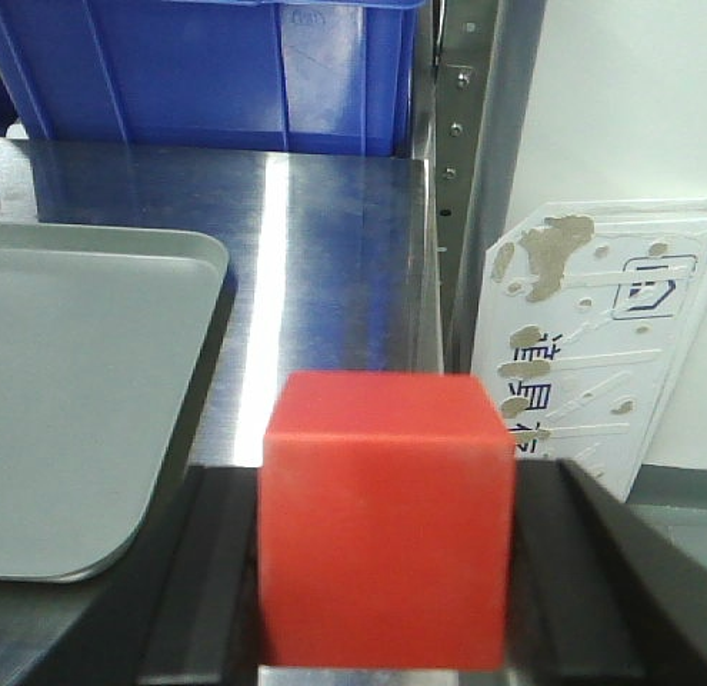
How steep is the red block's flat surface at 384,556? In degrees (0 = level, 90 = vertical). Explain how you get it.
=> Normal (right, down, forward): [0.03, 0.24, -0.97]
Up: [0.03, -0.74, -0.67]
Result: 61°
